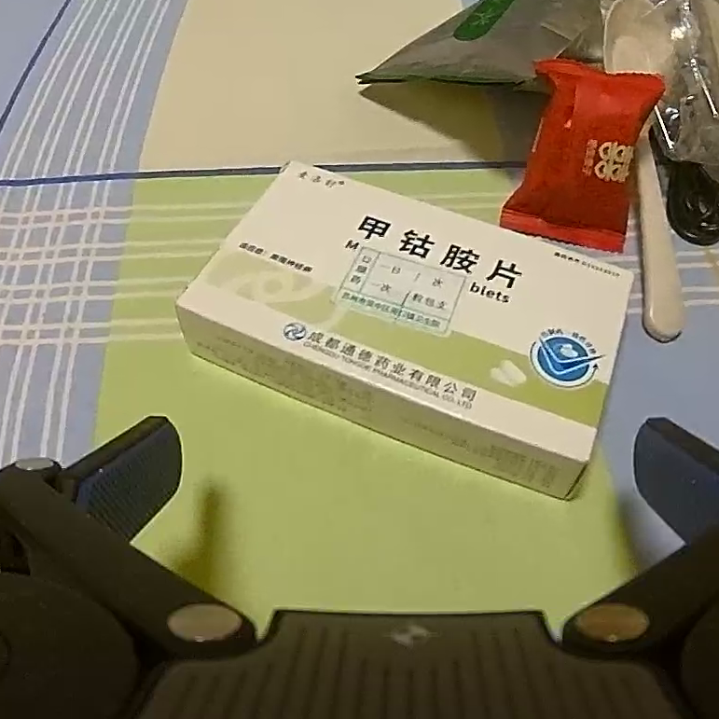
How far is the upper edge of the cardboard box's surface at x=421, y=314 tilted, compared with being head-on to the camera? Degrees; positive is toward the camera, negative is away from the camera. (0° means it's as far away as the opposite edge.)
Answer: -38
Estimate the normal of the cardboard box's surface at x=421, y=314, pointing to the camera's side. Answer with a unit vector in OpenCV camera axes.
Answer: (0.02, -0.56, -0.83)
